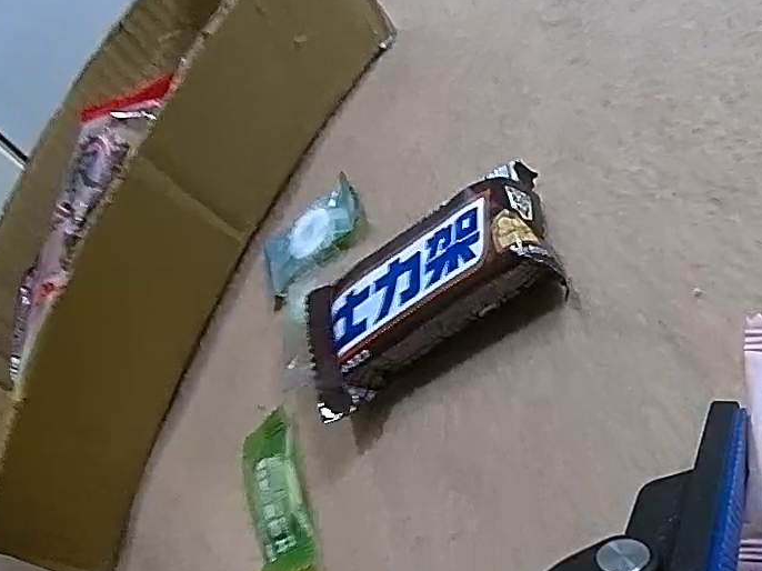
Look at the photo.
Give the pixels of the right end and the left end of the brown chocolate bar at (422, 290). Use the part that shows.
(556, 203) and (292, 381)
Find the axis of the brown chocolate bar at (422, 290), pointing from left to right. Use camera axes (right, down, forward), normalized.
x=0.74, y=-0.49, z=-0.45
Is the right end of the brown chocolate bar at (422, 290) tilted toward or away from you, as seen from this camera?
Toward.
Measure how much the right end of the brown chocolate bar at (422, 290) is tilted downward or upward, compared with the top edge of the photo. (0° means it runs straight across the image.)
34 degrees up.
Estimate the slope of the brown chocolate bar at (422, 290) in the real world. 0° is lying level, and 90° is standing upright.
3 degrees.
